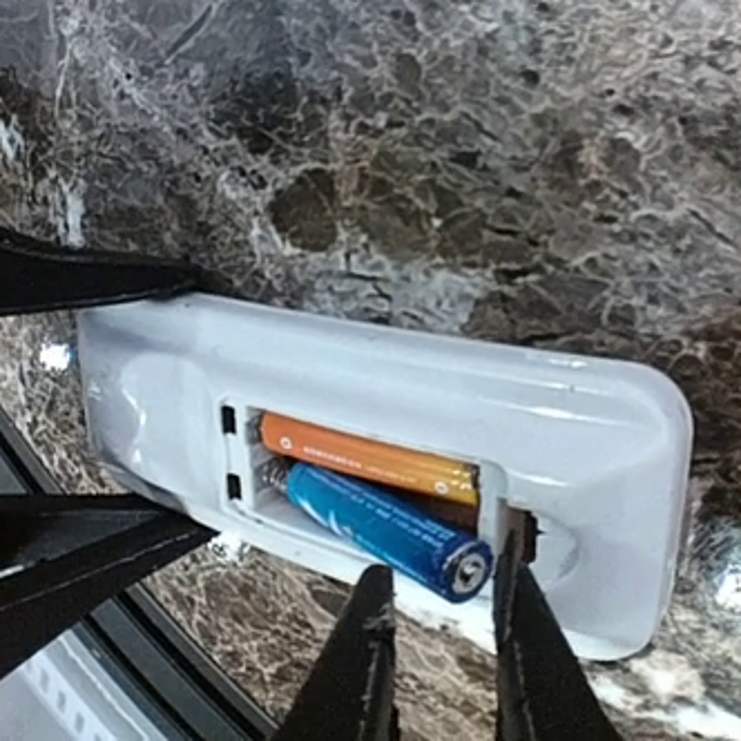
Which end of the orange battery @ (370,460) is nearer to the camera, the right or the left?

right

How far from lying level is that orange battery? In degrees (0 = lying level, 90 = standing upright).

0 deg

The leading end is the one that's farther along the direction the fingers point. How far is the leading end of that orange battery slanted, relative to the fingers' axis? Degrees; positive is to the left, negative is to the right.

62

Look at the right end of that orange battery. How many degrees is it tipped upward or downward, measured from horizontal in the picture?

down by 15 deg

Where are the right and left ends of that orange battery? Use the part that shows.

(481,488) and (259,428)

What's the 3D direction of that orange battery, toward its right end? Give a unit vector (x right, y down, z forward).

(0.82, 0.16, -0.54)

